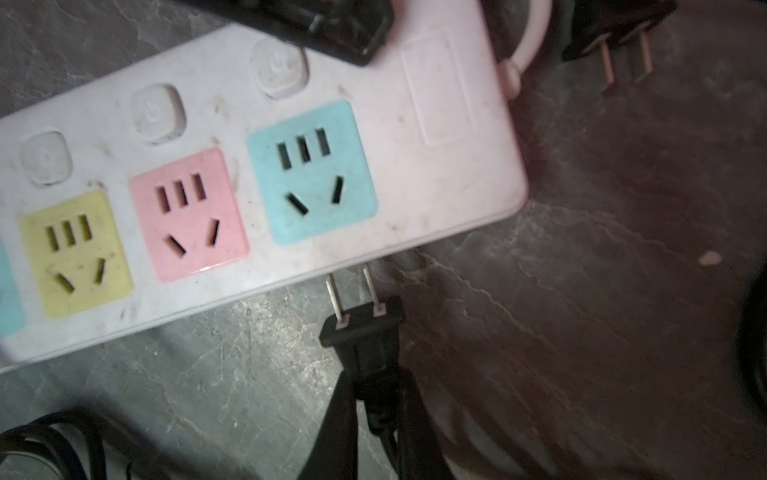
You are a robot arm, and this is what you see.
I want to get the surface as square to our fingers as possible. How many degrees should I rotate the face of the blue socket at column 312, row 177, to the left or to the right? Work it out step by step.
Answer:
Normal (right, down, forward): [-0.06, 0.07, -1.00]
Fingers: [-0.01, -0.46, 0.89]
Result: turn it 4° right
